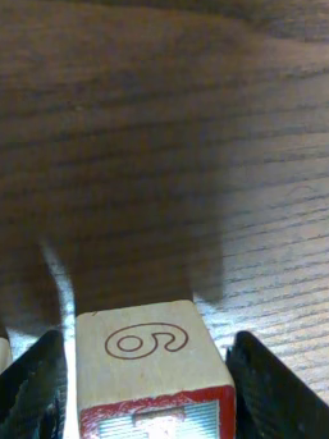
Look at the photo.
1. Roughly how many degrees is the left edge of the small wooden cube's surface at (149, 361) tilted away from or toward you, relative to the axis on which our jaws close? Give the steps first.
Normal (right, down, forward): [-0.04, -0.93, -0.37]
Line between the fingertips: [1.00, 0.01, 0.05]
Result: Away by 4 deg.
